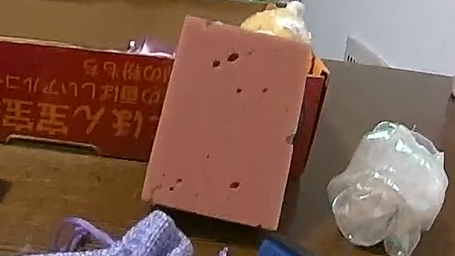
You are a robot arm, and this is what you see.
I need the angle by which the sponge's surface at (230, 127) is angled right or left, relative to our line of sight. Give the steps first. Normal (right, down, forward): (0.04, -0.21, -0.98)
Result: Right by 3°
